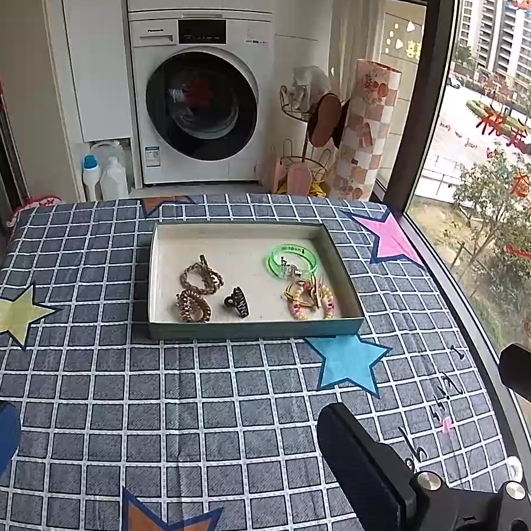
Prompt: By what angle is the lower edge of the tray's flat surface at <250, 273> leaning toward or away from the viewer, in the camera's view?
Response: Toward by 46 deg

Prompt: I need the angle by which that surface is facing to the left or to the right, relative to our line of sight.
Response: Right by 9 deg

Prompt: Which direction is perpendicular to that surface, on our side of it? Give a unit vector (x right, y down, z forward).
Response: (0.14, -0.73, -0.67)

